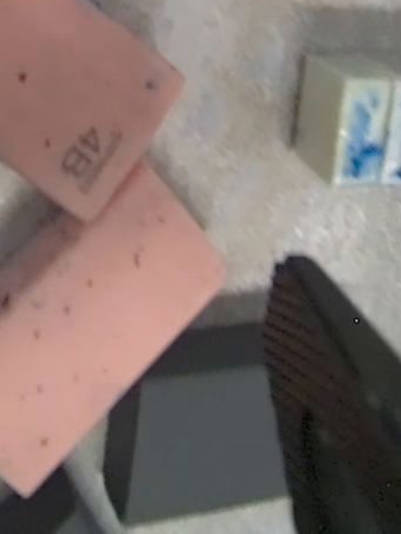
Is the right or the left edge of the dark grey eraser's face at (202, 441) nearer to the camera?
left
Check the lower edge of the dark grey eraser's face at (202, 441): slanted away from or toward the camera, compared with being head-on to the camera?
away
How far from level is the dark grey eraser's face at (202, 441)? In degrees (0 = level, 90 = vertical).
0 degrees
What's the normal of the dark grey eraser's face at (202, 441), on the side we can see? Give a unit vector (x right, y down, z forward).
[0.47, 0.52, -0.72]
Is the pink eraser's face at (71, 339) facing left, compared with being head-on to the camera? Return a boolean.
false
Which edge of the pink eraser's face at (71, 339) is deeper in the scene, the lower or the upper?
lower
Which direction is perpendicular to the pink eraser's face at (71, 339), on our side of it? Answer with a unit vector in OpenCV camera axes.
[0.46, 0.53, -0.71]
